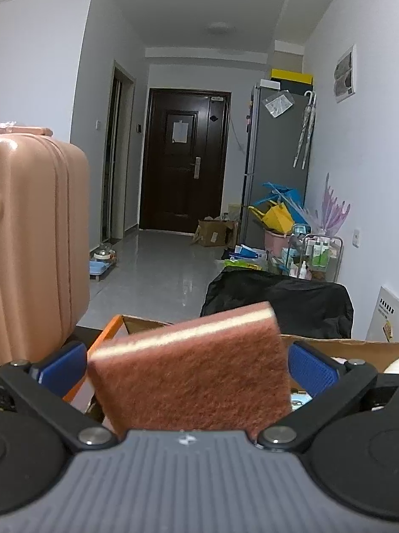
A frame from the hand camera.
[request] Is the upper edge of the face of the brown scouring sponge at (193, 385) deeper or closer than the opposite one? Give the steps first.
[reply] Normal (right, down, forward): (-0.05, 0.24, -0.97)
Result: closer
